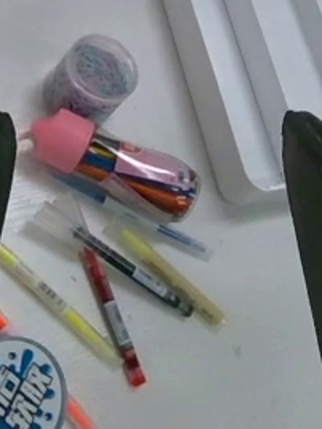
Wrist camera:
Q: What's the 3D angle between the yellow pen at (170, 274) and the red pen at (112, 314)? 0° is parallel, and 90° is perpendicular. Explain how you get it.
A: Ends: right (224, 321); left (118, 229)
Axis, left to right (right, down, forward): x=0.75, y=0.64, z=0.19
Other ends: upper (85, 247); lower (140, 385)
Other axis, lower to upper: x=-0.41, y=-0.91, z=0.10
Result: 30°
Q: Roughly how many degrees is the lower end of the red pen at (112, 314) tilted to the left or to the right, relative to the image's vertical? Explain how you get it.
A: Ends: lower (140, 385); upper (85, 247)
Result: 21° right
